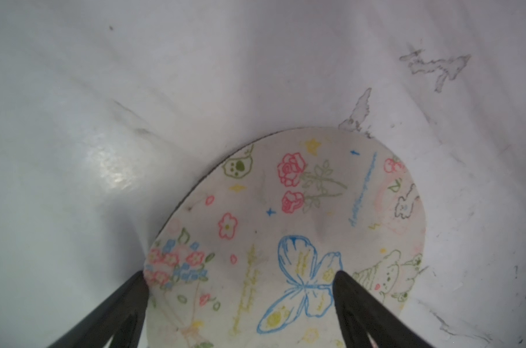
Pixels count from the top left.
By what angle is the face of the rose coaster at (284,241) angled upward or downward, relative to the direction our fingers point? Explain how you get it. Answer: Normal (right, down, forward): [0.34, 0.23, -0.91]
Fingers: [-0.08, -0.46, 0.88]
Result: Upward by 13°.
